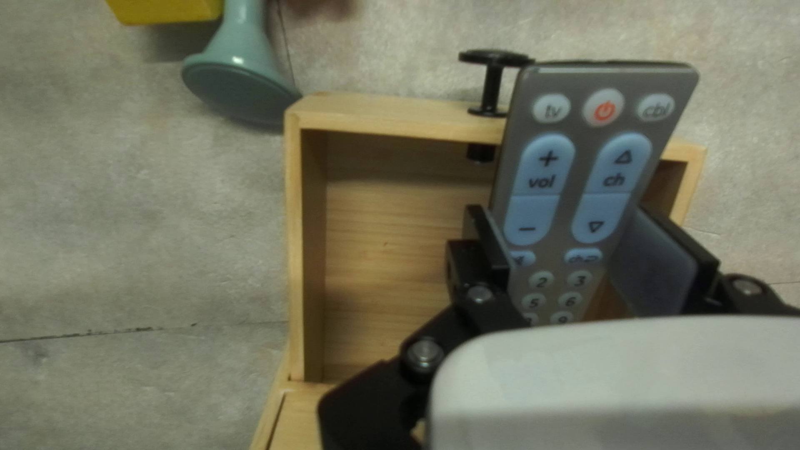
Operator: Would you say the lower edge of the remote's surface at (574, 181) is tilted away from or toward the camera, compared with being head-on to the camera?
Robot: away
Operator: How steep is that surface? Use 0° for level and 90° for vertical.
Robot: 13°
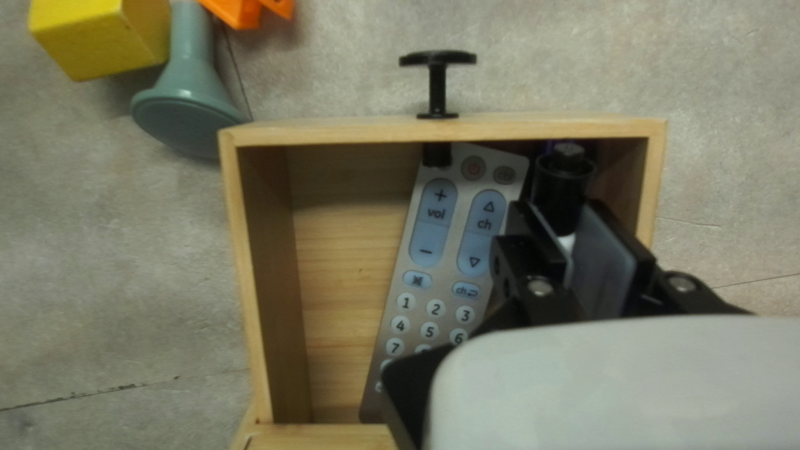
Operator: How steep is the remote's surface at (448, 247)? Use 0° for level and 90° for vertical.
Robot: 5°
